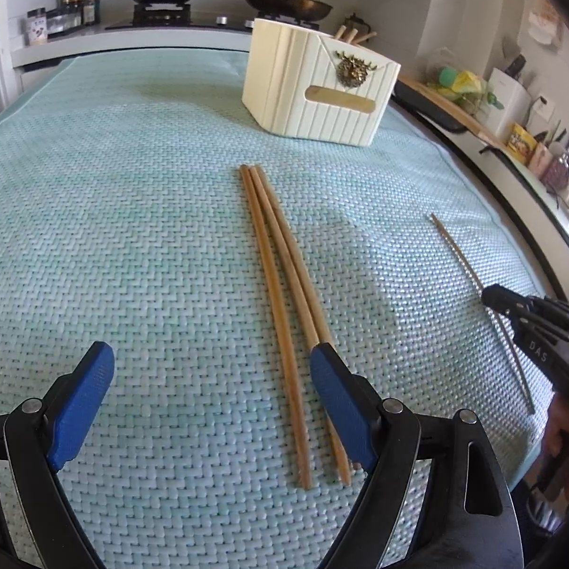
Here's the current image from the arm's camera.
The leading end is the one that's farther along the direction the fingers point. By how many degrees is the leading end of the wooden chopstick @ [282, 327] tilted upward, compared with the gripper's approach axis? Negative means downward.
38
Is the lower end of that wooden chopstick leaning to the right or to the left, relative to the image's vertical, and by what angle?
To the right by 11 degrees.
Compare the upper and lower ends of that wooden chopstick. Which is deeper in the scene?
The upper end.
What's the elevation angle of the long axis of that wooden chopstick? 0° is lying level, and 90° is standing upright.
0 degrees.
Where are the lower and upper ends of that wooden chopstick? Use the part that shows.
[307, 489] and [243, 165]
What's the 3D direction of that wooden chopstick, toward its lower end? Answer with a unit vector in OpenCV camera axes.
x=0.21, y=0.83, z=-0.52
